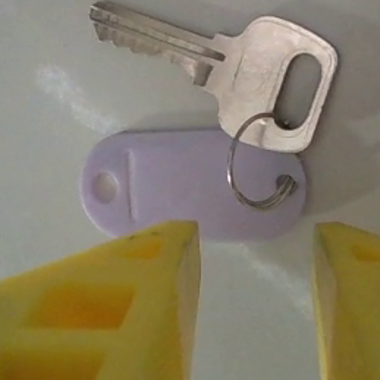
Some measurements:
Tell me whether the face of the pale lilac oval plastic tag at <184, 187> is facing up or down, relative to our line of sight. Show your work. Normal (right, down, forward): x=-0.37, y=0.31, z=-0.87
Result: Down.
